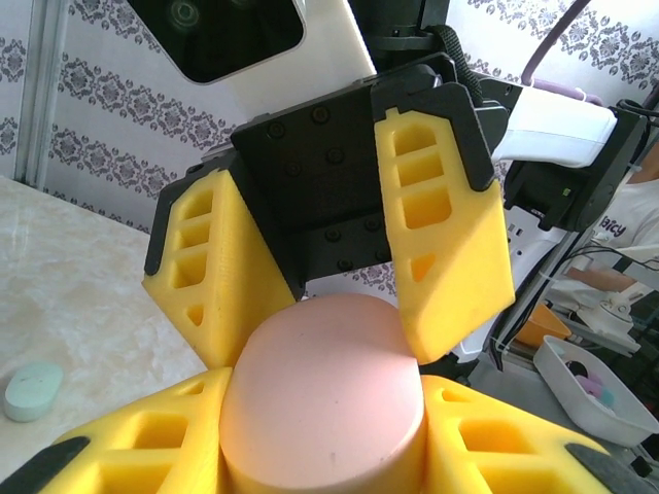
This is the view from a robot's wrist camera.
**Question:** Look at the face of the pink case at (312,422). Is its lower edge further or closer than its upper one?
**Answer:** Closer

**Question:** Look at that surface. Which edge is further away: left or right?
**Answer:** Left

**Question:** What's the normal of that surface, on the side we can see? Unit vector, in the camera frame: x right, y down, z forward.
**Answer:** [-0.09, -0.88, -0.47]

